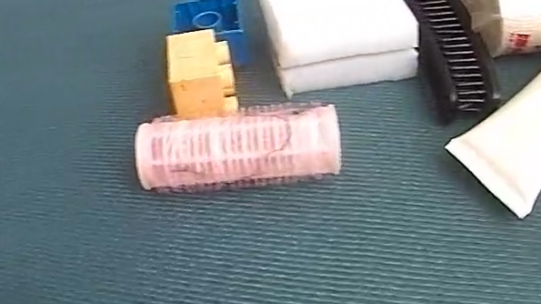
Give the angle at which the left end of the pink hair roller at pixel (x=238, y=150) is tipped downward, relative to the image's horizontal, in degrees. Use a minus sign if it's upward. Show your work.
Ends: left (x=135, y=162); right (x=340, y=139)
Result: 6
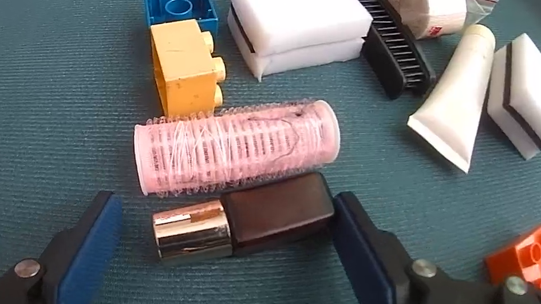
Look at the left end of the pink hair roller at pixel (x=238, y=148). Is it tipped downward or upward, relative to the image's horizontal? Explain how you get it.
Ends: left (x=136, y=167); right (x=338, y=127)
Result: Down
